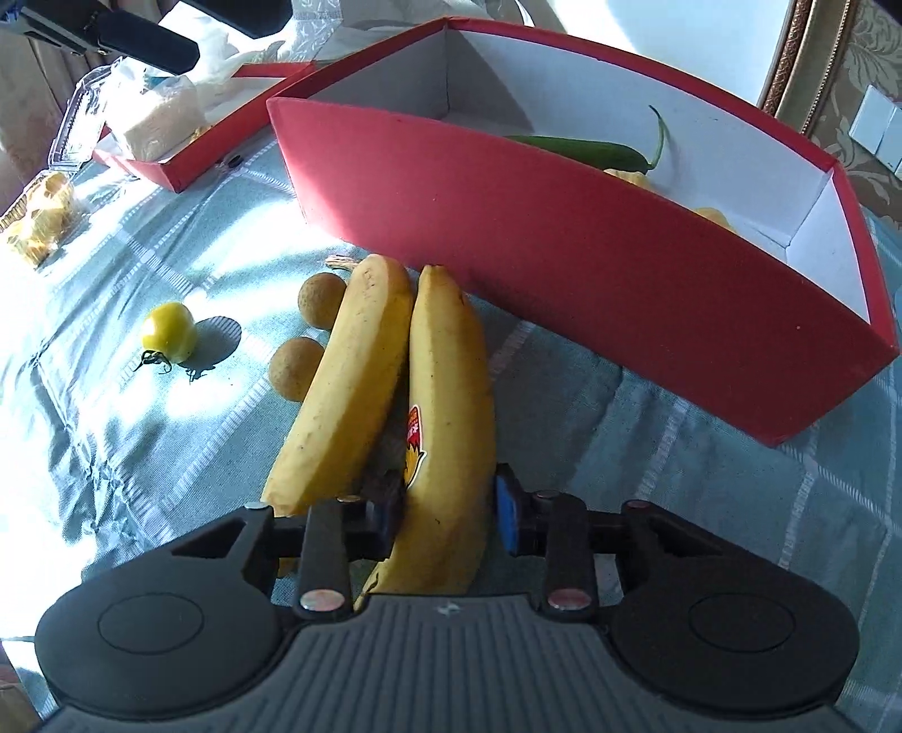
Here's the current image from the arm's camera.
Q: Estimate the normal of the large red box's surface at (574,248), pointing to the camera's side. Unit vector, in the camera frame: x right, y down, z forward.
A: x=-0.50, y=0.75, z=-0.43
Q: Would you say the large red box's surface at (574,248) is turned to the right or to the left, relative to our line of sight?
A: to the left
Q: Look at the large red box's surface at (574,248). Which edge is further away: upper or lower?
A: the lower edge
